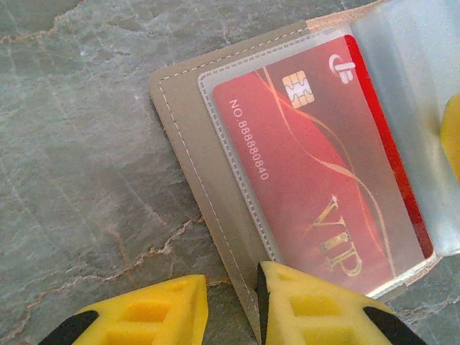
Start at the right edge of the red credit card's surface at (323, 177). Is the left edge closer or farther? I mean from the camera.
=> Closer.
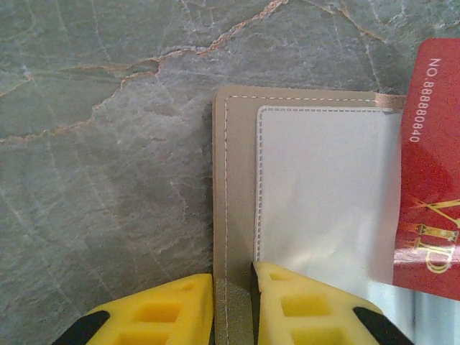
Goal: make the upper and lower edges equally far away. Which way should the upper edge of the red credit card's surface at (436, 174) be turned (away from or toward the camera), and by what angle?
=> Turn it 5 deg away from the camera.
